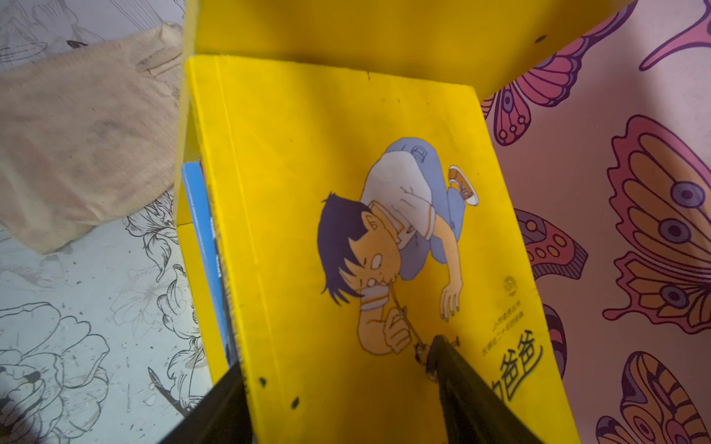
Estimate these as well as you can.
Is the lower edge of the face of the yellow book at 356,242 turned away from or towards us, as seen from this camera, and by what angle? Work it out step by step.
Normal (right, down, forward): (0.48, -0.17, -0.86)
Result: Towards us by 7°.
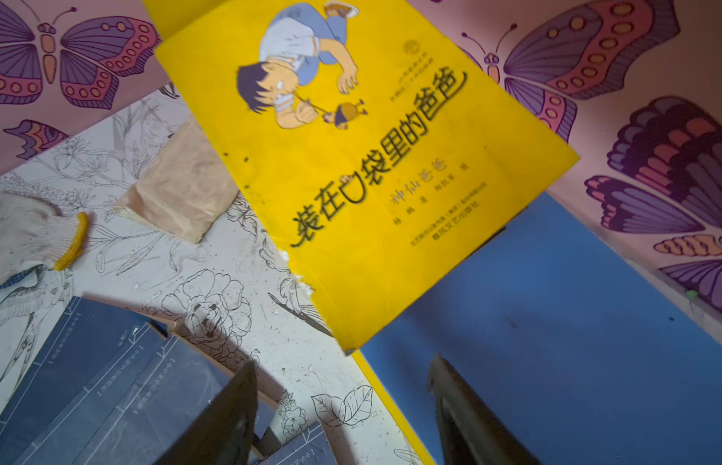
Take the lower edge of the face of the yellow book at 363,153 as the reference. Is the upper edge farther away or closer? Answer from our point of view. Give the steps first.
Normal (right, down, forward): (0.00, -0.26, -0.96)
Result: Farther away.
